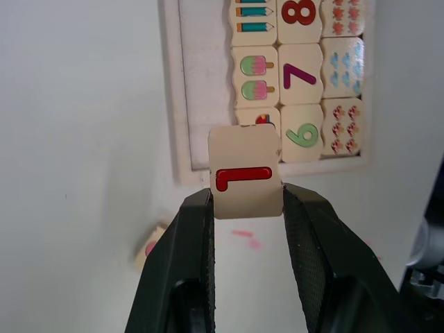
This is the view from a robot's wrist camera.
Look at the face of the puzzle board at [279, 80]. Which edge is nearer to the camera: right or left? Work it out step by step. Normal (right, down, forward): (0.13, 0.19, -0.97)
Result: left
